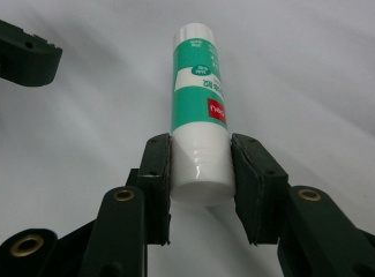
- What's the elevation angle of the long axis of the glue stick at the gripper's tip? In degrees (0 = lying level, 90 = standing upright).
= 6 degrees.
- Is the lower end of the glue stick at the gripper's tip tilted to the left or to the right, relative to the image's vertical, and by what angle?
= To the right by 5 degrees.
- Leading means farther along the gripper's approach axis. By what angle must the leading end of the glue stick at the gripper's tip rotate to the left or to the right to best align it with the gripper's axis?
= Turn it to the right by 1 degree.
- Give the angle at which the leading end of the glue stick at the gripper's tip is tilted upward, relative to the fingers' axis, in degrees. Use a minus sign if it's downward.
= 35
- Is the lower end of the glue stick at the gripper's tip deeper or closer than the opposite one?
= Closer.
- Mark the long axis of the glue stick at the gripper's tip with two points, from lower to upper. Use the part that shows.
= (206, 205) and (190, 23)
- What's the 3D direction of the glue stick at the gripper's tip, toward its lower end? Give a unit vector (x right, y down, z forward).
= [0.04, 0.80, -0.60]
